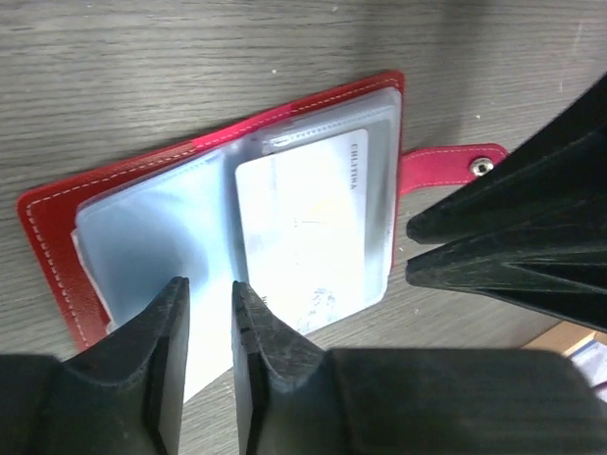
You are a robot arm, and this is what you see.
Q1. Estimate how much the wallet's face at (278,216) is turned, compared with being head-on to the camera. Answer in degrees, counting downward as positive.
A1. 23

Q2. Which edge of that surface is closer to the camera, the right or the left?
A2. Left

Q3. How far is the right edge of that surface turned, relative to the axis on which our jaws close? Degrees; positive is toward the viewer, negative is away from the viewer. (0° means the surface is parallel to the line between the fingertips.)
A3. -24

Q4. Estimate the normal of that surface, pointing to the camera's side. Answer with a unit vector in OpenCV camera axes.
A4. x=0.57, y=0.35, z=-0.74

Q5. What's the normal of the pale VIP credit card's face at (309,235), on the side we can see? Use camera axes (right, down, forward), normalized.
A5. x=0.59, y=0.36, z=-0.72

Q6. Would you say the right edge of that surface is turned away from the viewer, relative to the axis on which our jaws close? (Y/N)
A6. Y

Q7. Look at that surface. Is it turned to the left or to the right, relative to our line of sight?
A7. Right

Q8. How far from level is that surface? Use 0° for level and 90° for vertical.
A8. 4°

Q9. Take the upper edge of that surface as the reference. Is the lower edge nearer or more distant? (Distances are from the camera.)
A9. More distant

